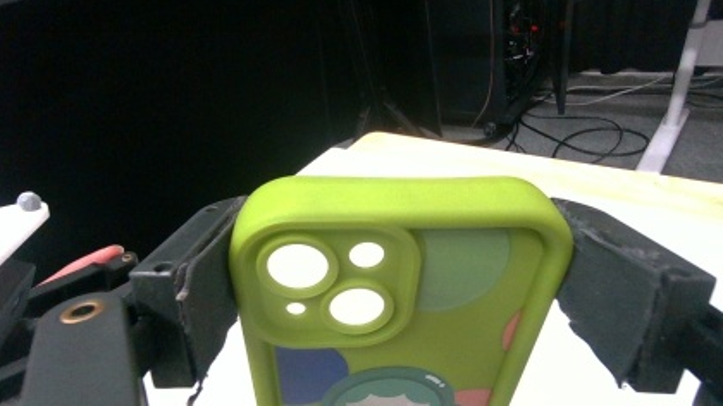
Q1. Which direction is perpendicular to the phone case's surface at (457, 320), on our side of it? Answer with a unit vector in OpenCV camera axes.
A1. (0.07, 0.45, -0.89)

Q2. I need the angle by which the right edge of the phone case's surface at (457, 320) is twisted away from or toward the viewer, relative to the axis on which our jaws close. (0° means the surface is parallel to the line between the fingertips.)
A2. Away by 3 degrees

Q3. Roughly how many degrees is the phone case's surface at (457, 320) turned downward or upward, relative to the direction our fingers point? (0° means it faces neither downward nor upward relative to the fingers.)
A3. Down by 8 degrees

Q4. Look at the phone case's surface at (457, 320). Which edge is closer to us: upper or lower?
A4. Upper

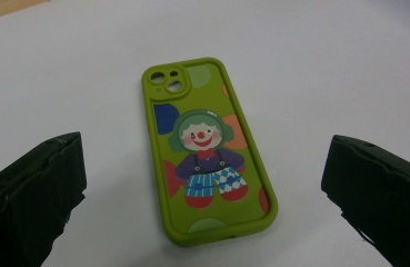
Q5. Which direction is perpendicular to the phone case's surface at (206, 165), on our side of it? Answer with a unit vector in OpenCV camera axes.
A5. (0.05, -0.49, -0.87)

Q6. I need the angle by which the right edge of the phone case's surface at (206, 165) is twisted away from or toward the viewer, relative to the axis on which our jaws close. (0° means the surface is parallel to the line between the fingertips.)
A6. Toward by 2 degrees

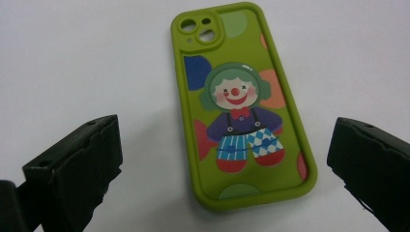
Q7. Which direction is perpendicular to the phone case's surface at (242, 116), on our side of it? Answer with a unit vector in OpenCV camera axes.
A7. (-0.07, -0.33, -0.94)

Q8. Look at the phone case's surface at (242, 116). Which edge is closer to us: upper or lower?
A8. Lower

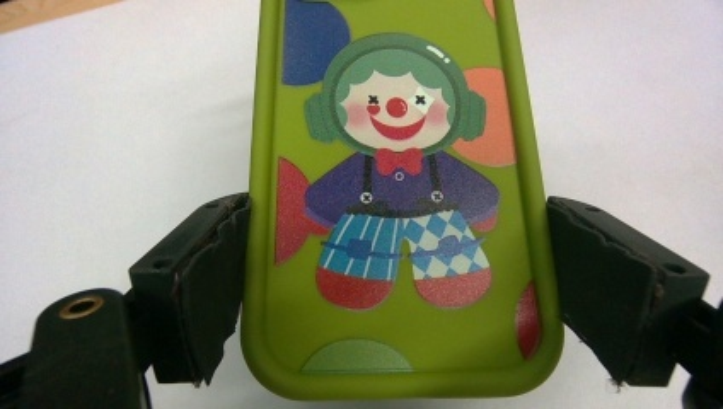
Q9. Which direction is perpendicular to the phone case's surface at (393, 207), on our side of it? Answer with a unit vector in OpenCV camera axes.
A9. (0.02, -0.25, -0.97)

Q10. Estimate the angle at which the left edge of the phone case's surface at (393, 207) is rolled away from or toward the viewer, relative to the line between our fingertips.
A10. Toward by 1 degree

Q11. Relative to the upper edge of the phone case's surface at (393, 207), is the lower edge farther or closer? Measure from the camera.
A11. Closer

